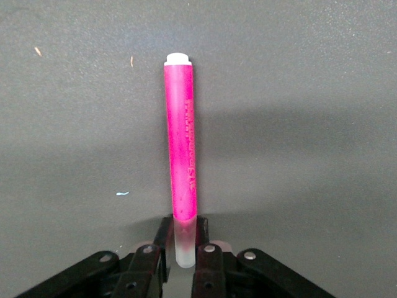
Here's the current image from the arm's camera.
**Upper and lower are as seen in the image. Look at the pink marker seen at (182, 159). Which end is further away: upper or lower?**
the lower end

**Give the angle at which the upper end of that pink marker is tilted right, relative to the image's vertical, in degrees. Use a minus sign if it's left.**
-3

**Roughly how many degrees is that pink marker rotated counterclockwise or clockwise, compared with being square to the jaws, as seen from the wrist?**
0 deg

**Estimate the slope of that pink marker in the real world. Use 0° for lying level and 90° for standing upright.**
2 deg

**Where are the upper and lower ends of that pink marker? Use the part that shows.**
(178, 53) and (187, 267)

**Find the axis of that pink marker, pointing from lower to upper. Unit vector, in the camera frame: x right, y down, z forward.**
[-0.03, -0.98, -0.20]

